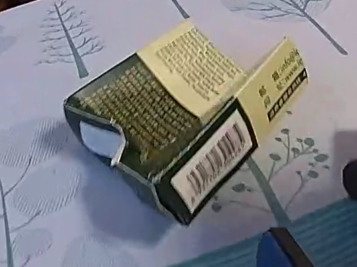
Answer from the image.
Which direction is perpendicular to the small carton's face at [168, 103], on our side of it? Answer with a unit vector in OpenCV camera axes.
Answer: (-0.13, -0.66, -0.74)
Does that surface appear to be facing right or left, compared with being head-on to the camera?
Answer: left
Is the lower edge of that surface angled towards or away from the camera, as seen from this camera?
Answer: towards the camera
